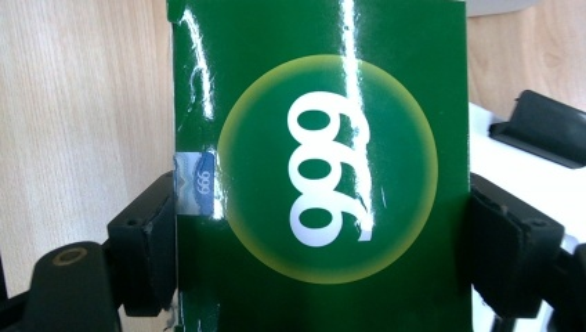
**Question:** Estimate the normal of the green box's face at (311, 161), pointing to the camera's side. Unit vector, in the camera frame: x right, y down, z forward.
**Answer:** x=0.04, y=0.02, z=-1.00

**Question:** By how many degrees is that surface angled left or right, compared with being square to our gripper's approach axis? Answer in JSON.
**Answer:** {"direction": "right", "degrees": 2}

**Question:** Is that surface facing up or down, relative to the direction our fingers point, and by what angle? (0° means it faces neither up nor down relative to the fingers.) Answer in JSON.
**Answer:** {"direction": "up", "degrees": 16}

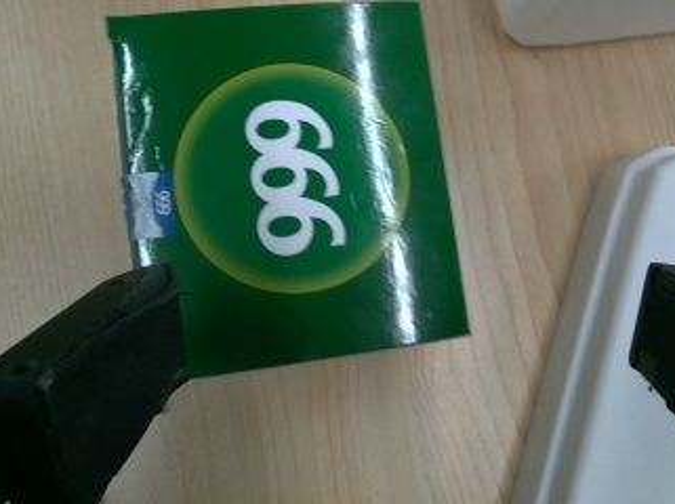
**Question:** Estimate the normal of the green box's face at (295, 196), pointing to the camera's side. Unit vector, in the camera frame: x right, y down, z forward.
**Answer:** x=0.04, y=-0.08, z=-1.00

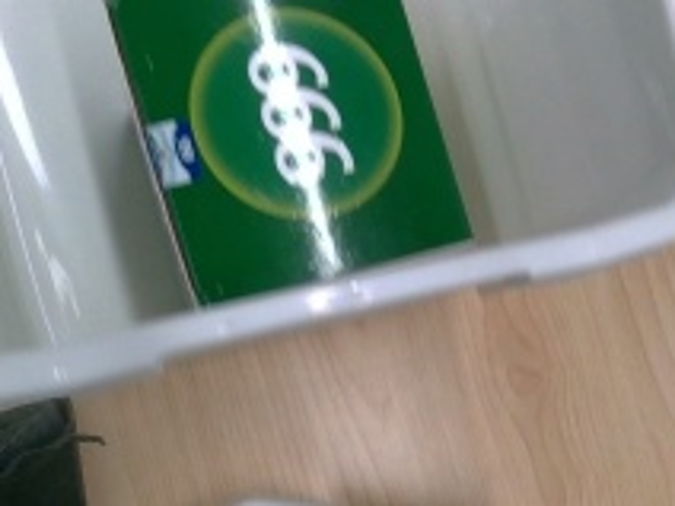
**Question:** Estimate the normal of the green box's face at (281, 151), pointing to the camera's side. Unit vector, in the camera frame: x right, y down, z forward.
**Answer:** x=0.15, y=-0.19, z=-0.97

